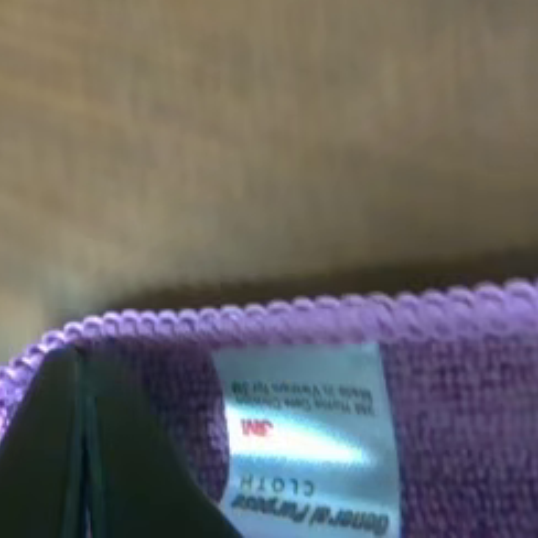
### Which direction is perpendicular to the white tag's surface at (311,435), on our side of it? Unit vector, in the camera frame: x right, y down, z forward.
(-0.11, -0.06, -0.99)

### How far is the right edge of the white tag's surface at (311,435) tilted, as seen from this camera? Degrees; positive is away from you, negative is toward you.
-4

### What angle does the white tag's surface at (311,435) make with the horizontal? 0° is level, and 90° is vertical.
1 degree

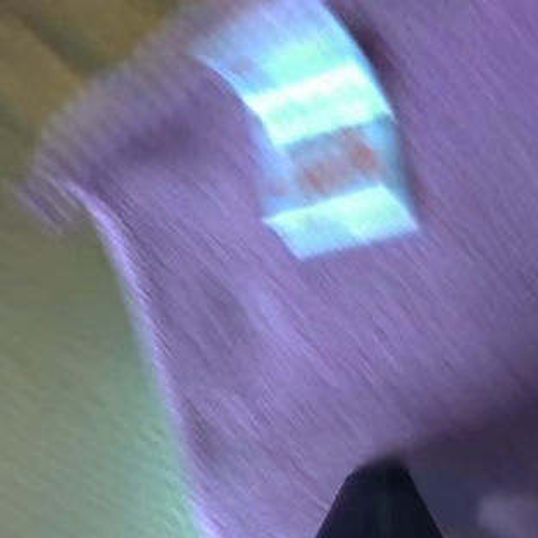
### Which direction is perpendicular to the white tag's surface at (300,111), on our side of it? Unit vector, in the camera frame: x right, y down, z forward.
(-0.58, 0.03, -0.81)

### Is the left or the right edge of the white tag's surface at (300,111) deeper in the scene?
Left

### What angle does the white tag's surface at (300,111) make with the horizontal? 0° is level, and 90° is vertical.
7 degrees

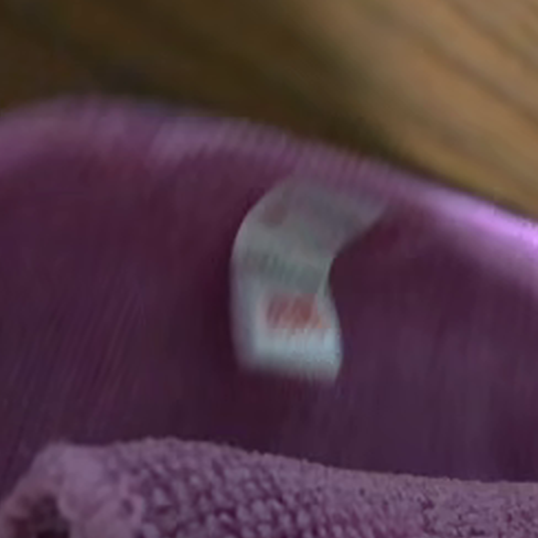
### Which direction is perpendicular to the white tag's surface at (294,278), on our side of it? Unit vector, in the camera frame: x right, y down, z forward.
(0.51, 0.00, -0.86)

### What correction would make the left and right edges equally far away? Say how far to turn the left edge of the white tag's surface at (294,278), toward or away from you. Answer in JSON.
{"turn": "away", "degrees": 32}

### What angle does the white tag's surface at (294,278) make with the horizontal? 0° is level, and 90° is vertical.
1 degree

